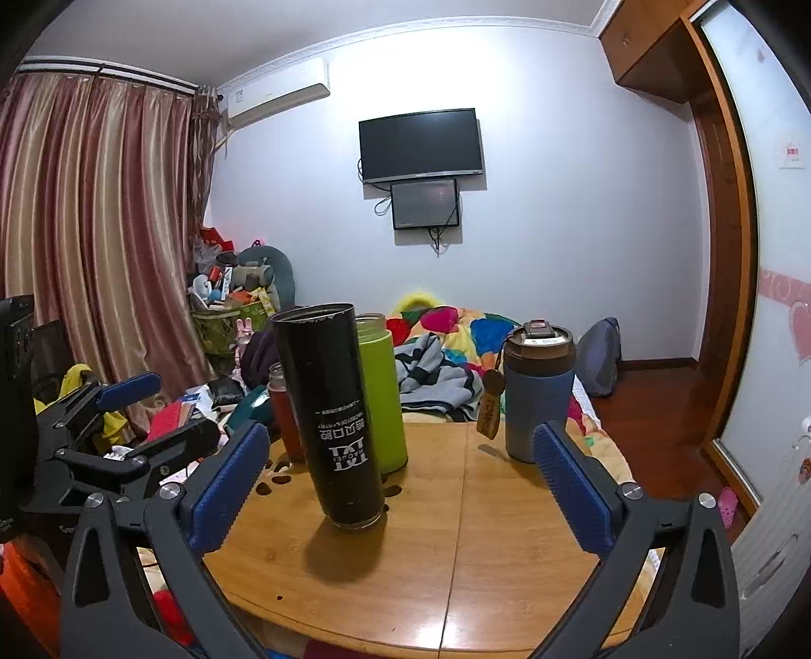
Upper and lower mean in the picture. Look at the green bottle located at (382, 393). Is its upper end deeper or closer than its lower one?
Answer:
Closer.
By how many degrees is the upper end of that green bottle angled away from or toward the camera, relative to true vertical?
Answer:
2° away.
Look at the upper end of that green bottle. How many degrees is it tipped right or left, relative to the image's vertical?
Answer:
8° left.
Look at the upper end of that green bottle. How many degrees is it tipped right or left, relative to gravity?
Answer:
1° left.
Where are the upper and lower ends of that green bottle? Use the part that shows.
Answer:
(371, 313) and (394, 472)
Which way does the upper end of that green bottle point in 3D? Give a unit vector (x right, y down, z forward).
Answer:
[-0.10, -0.97, -0.21]
